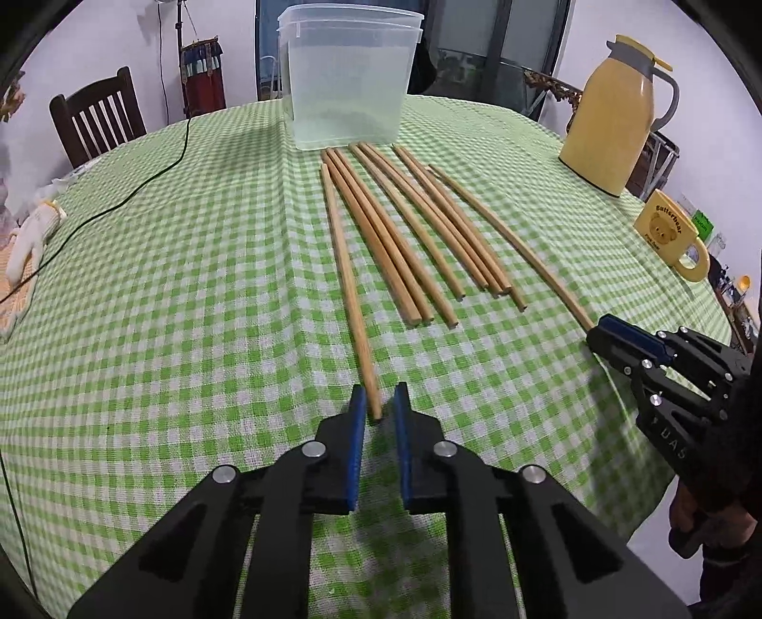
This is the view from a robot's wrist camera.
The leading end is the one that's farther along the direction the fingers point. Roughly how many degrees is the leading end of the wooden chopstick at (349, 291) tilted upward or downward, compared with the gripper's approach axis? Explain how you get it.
Ends: upper (323, 163); lower (378, 419)
Axis, lower to upper (right, down, forward): (-0.23, -0.79, 0.57)
Fingers: (-0.02, -0.23, 0.97)
Result: 41 deg upward.
